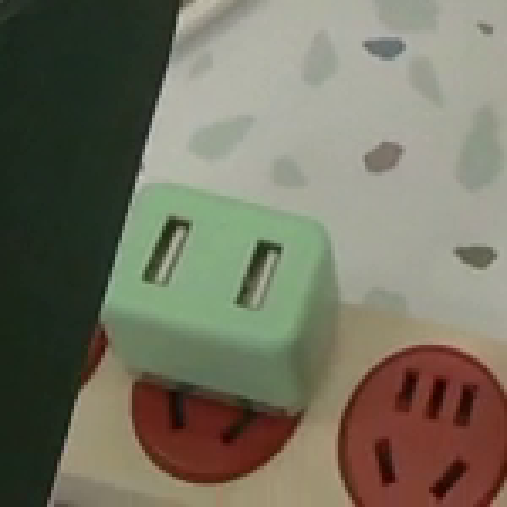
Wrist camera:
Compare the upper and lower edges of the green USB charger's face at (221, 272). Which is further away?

upper

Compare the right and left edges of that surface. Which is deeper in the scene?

left

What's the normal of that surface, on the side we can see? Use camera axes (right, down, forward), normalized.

(-0.12, -0.28, -0.95)

